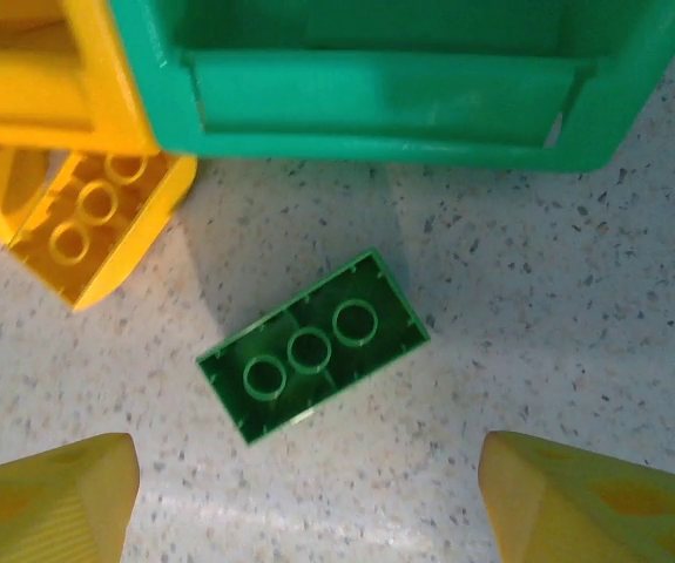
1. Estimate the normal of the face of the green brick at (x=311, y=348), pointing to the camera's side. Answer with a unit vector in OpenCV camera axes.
x=-0.10, y=-0.04, z=-0.99
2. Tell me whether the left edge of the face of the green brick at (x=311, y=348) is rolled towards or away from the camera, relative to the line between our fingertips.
Away
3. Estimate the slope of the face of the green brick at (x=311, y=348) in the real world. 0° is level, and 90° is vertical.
4 degrees
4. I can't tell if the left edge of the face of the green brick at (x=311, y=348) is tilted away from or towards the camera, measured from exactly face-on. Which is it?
Away
